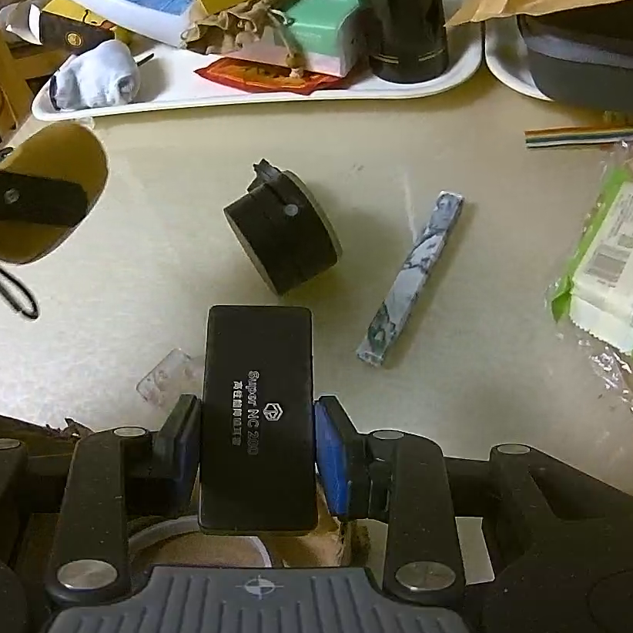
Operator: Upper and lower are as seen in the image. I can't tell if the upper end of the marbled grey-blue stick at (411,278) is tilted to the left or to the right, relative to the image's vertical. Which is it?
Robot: Right.
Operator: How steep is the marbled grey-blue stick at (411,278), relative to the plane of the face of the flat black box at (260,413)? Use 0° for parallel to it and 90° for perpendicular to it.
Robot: 7°.
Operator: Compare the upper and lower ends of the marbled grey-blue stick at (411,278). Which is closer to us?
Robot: Lower.
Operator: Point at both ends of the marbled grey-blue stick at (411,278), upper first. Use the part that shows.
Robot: (455,192) and (365,362)
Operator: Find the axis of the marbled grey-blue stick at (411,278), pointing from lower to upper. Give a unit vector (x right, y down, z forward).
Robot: x=0.48, y=-0.77, z=0.41
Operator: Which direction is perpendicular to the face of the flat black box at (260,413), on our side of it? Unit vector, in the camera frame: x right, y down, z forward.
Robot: x=0.04, y=-0.58, z=-0.82
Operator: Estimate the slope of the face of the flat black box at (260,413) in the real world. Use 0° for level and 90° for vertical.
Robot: 13°.
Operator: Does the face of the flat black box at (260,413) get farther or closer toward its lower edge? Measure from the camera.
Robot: Closer.
